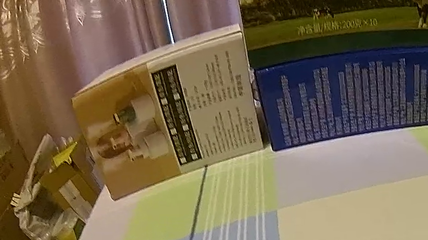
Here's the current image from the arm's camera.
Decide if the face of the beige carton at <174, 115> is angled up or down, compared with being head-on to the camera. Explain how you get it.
Normal (right, down, forward): x=-0.01, y=0.30, z=-0.95
Result: Down

